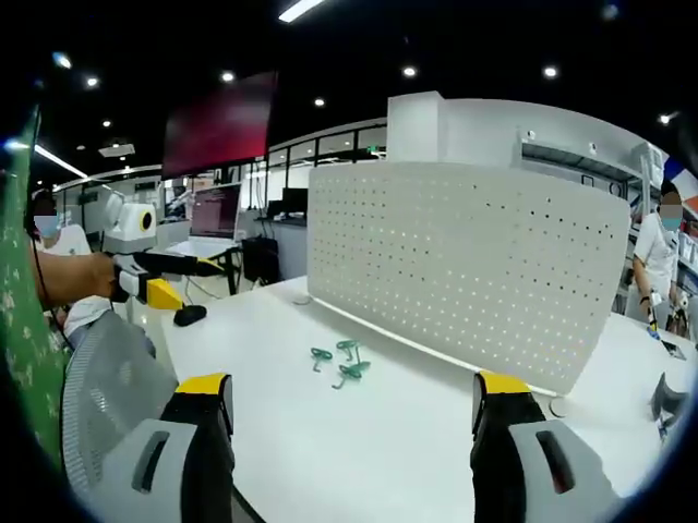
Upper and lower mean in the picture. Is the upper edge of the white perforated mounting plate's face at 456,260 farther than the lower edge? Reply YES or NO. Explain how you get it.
Normal (right, down, forward): [-0.66, 0.17, -0.73]
Result: NO

